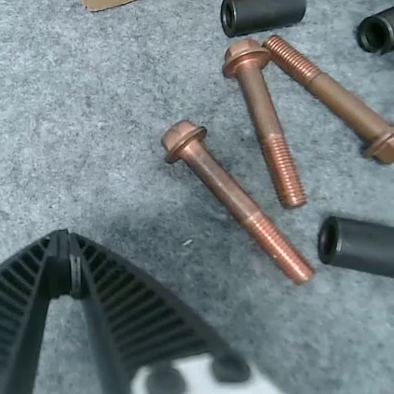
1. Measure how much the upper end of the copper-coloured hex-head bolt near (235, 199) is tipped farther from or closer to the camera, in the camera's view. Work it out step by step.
Ends: upper (172, 126); lower (307, 281)
Axis, lower to upper (right, down, forward): [-0.63, -0.77, 0.10]
Result: farther from the camera by 3 degrees
